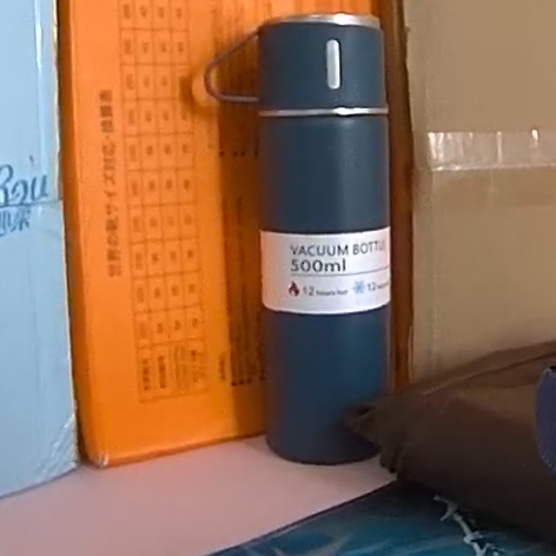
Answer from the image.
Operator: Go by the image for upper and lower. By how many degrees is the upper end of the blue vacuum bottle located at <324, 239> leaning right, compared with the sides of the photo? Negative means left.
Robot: -2
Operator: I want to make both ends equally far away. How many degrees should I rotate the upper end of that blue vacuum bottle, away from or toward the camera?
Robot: Turn it 8 deg away from the camera.
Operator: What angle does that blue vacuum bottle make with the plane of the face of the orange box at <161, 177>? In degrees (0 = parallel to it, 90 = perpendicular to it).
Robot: 2 deg.
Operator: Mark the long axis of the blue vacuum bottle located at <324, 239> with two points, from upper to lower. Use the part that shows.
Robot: <316, 14> and <328, 463>
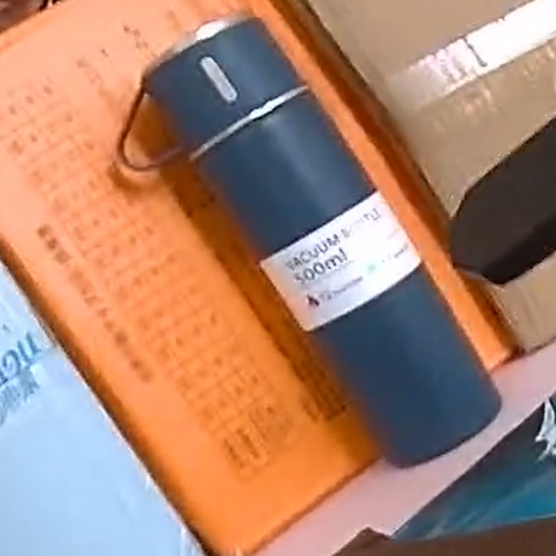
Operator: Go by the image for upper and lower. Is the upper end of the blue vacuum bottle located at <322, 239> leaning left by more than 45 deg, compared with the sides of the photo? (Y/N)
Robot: N
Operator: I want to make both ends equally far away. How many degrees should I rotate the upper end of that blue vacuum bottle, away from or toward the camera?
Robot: Turn it 3 deg away from the camera.
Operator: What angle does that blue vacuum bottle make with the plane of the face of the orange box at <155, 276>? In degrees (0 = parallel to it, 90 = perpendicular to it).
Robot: 2 deg.
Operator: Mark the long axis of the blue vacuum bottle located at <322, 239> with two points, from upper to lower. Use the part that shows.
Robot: <184, 37> and <452, 448>
